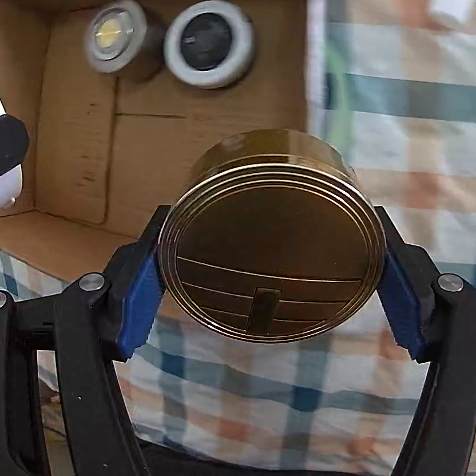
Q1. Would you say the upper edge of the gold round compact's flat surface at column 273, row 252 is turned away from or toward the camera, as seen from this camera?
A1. toward the camera

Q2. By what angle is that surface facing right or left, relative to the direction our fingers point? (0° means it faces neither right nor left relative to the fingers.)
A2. 0 deg

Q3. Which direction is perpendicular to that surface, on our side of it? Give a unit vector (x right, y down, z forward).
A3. [-0.08, 0.46, -0.88]

